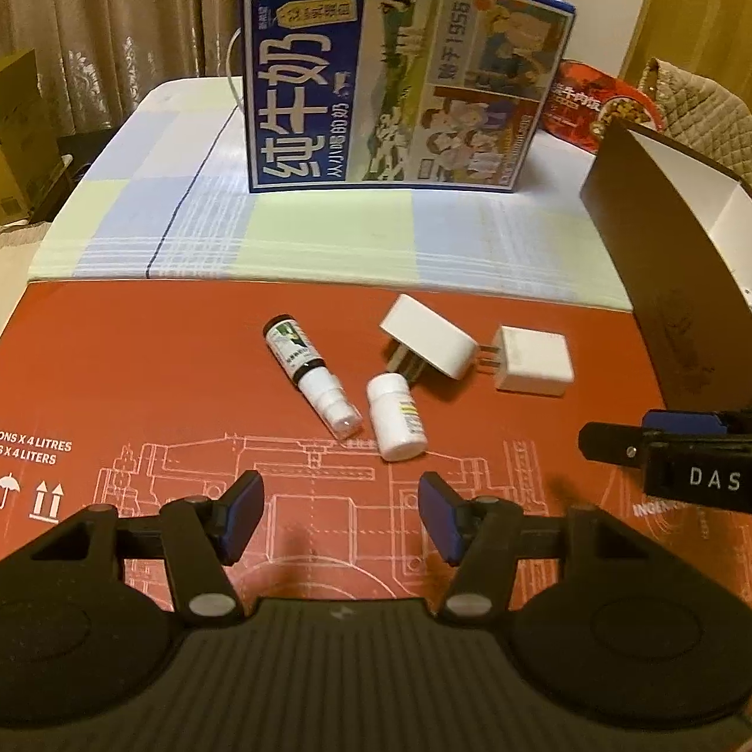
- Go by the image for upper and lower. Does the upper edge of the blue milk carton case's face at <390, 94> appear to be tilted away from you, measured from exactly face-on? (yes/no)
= no
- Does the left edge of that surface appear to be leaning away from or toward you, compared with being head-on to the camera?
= toward me
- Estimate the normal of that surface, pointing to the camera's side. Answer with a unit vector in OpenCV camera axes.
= x=0.19, y=0.86, z=-0.48
